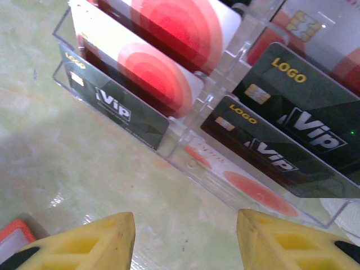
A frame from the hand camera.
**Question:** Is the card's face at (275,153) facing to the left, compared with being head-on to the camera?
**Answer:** yes

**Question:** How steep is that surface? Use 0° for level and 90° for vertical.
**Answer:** 68 degrees

